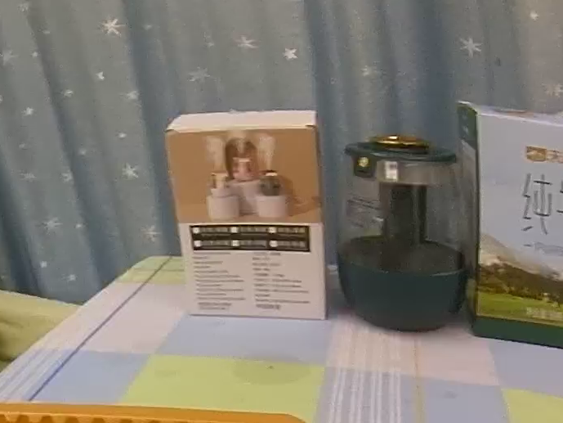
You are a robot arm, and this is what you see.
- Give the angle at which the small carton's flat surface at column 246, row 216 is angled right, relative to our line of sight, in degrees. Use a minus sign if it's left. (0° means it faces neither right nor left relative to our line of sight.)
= -9
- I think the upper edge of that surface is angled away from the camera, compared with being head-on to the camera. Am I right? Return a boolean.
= False
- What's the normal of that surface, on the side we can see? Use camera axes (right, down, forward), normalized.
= x=-0.11, y=0.22, z=-0.97
